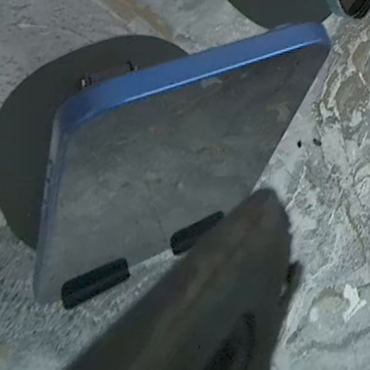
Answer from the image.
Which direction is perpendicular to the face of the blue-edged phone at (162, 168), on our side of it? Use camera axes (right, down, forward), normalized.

x=0.34, y=0.90, z=-0.27

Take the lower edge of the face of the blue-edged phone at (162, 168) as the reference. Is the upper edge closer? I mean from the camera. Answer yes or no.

Yes

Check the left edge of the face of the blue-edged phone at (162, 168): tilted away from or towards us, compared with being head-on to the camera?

Towards us

